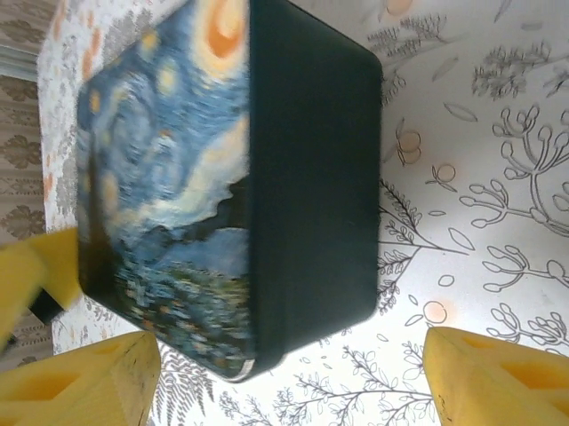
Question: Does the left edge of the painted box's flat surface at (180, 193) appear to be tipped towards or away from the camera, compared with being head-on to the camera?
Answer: Away

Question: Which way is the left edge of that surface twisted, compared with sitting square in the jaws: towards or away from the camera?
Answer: Away

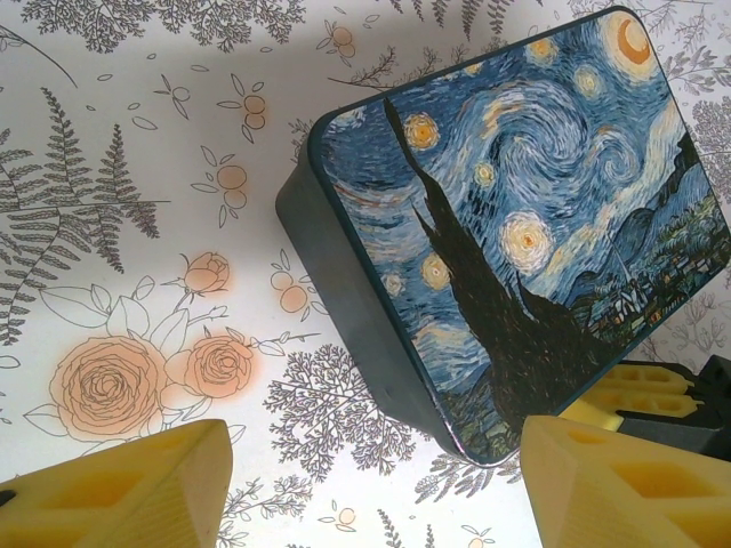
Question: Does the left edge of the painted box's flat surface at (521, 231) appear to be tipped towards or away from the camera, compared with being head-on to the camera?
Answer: Towards

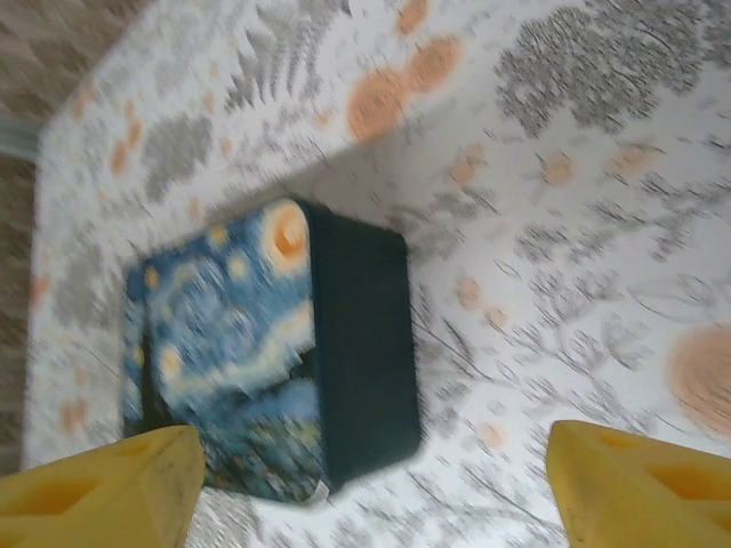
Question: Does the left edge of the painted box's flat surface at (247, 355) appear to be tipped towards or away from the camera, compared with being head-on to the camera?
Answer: Away

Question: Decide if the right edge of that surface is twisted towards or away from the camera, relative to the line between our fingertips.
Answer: Towards

